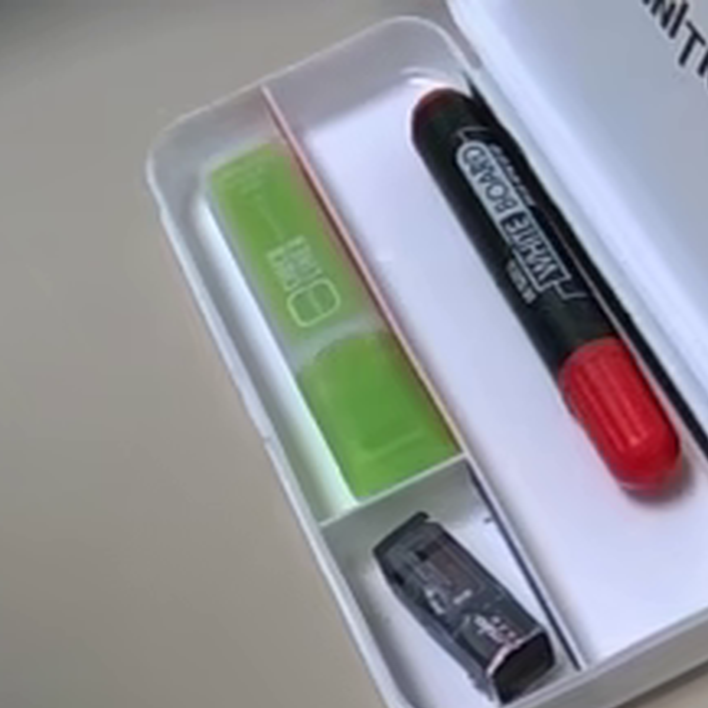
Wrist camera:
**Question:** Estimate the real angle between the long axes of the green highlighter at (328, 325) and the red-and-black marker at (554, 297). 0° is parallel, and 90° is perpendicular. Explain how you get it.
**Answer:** Ends: lower (409, 480); upper (240, 156)
Axis, upper to lower (right, down, forward): (0.35, 0.66, -0.67)
Other ends: upper (437, 90); lower (661, 487)
Other axis, lower to upper: (-0.32, -0.68, 0.65)
Result: 2°

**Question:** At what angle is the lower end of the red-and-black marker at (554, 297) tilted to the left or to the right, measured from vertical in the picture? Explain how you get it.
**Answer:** Ends: lower (661, 487); upper (437, 90)
Result: 29° to the right

